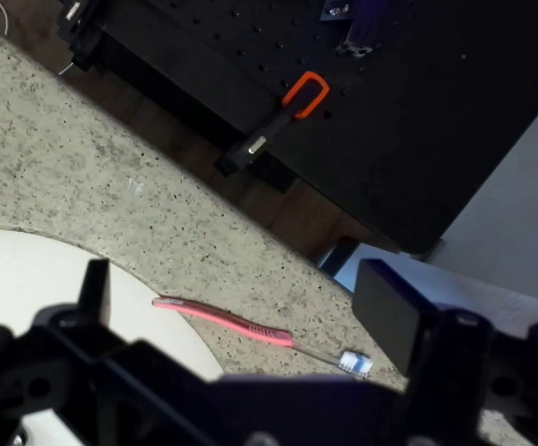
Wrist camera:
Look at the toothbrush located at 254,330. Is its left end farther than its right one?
No.
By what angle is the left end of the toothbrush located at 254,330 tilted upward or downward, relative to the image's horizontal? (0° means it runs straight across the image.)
20° up.
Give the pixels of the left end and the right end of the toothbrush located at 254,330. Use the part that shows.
154,293 and 370,372
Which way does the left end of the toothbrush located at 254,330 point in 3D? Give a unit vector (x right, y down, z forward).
x=-0.87, y=-0.36, z=-0.34
